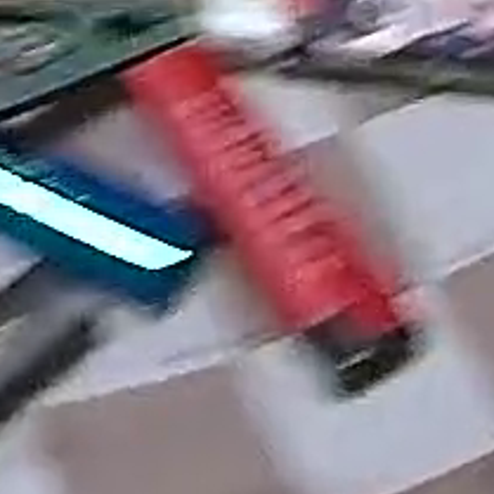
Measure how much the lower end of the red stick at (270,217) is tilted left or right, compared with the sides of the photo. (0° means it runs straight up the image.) right by 37 degrees
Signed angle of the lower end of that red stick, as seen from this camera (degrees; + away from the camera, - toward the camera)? -17
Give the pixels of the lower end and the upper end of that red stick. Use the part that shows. (390,374) and (153,55)
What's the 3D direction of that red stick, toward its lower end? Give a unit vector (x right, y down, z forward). x=0.54, y=0.80, z=-0.28
